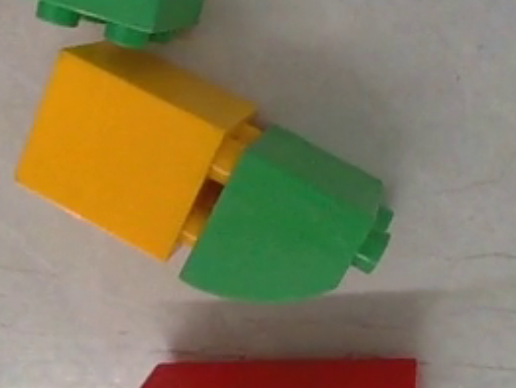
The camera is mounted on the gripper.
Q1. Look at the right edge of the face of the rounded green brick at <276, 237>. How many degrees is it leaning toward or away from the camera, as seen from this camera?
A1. toward the camera by 10 degrees

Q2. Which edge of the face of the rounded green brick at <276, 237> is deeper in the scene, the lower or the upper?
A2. the lower edge

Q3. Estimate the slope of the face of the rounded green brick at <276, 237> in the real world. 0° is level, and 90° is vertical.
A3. 2 degrees

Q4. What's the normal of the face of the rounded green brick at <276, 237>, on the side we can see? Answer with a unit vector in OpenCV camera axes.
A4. [-0.18, 0.23, -0.95]

